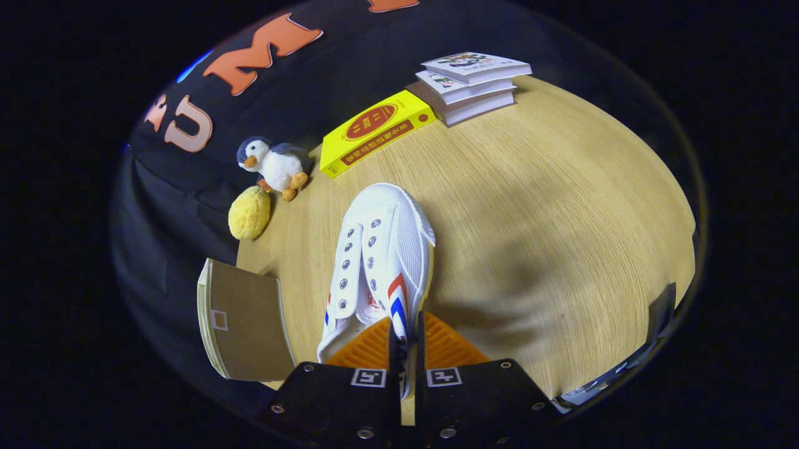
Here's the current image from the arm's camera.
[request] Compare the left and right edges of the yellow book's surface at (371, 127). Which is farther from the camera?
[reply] left
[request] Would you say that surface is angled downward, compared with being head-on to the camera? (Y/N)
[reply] N
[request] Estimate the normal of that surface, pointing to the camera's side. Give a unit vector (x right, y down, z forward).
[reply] x=-0.48, y=-0.39, z=-0.79
